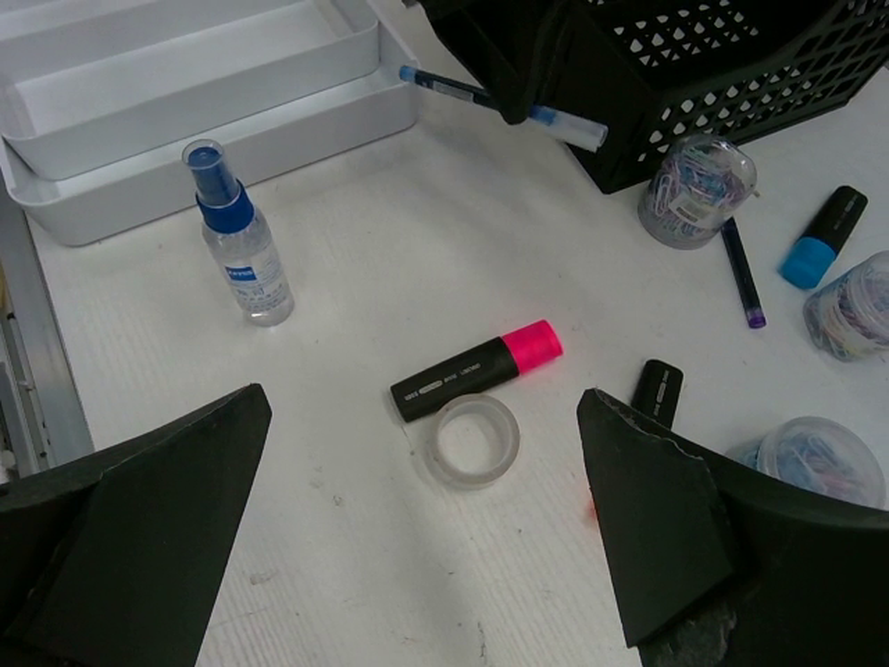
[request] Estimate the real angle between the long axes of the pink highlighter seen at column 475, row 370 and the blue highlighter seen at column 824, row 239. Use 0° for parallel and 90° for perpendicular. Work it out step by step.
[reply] Ends: right column 556, row 335; left column 395, row 405
Axis, left to right (right, down, forward): x=0.90, y=-0.37, z=0.22
Other ends: upper column 857, row 189; lower column 793, row 285
Other axis, lower to upper: x=0.66, y=-0.65, z=0.38
Result: 24 deg
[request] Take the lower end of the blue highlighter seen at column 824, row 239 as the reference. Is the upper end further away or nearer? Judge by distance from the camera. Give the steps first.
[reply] Ends: upper column 857, row 189; lower column 793, row 285
Axis, lower to upper (right, down, forward): x=0.66, y=-0.65, z=0.38
Result: further away
